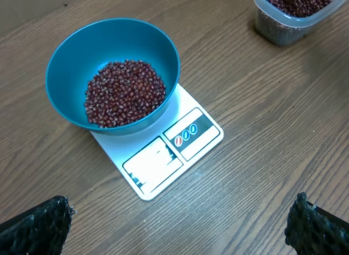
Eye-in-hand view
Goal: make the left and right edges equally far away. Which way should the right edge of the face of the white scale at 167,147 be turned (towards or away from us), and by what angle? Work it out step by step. Normal (right, down, forward): x=0.00, y=-0.33, z=-0.95
Result: Turn it 2 deg away from us.
